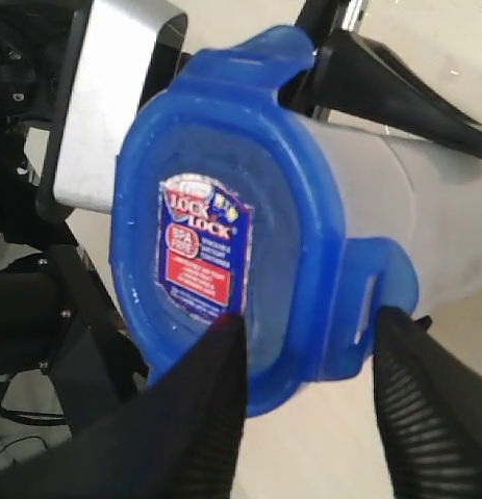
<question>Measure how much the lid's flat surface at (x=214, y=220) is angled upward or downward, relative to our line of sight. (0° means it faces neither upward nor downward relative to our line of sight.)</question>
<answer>Downward by 8°</answer>
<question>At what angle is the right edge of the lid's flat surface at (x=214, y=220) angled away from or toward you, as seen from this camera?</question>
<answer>Toward me by 52°</answer>
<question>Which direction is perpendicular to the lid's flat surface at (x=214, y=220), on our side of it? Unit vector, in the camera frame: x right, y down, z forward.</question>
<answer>(-0.75, 0.13, -0.65)</answer>
